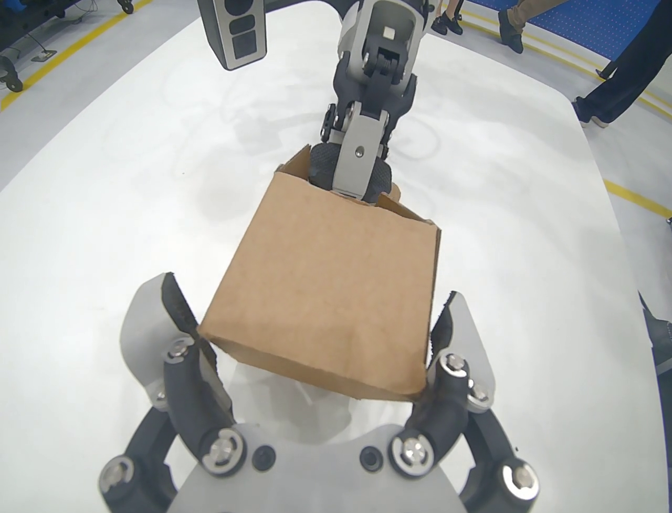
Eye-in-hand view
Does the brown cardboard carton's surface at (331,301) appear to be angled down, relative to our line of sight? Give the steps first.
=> Normal (right, down, forward): (0.14, -0.46, -0.88)
Result: no
